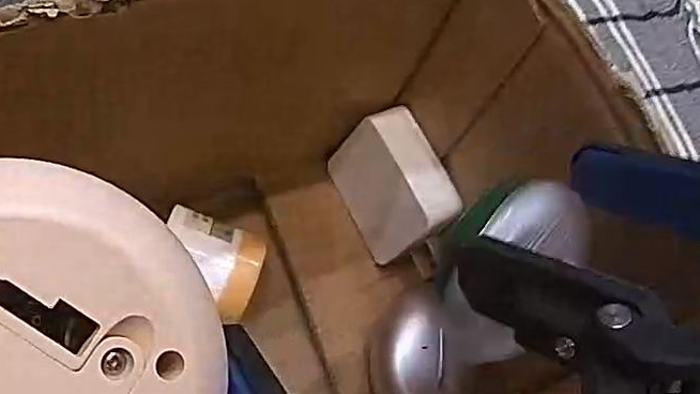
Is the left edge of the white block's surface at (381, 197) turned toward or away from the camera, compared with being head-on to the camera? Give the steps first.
Normal (right, down, forward): [-0.72, 0.30, -0.62]
Result: away
